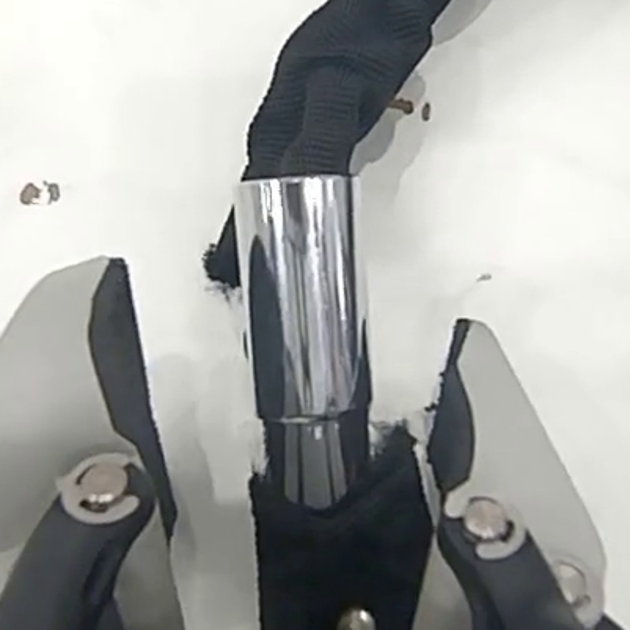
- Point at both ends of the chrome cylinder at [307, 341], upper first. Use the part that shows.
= [289, 176] and [324, 506]
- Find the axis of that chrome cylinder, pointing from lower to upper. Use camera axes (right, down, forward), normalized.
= (-0.11, -0.99, 0.01)
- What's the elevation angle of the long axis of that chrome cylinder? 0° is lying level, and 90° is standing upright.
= 21°
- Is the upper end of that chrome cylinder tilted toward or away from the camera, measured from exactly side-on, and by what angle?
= 2° toward the camera
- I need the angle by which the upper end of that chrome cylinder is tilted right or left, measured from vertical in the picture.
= 6° left
